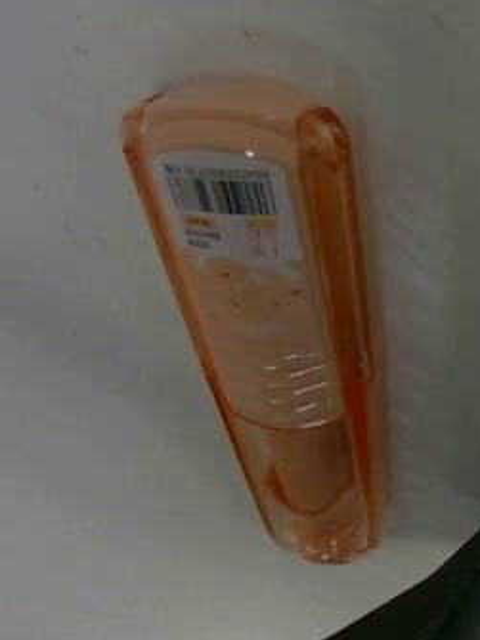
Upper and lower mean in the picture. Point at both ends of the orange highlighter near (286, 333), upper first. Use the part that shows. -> (225, 74) and (343, 564)
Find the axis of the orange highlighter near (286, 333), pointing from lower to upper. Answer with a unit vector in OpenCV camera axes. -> x=-0.20, y=-0.84, z=-0.50
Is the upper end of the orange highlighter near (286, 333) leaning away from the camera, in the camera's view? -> nope
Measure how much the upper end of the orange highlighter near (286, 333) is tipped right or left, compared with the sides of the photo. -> left by 14 degrees
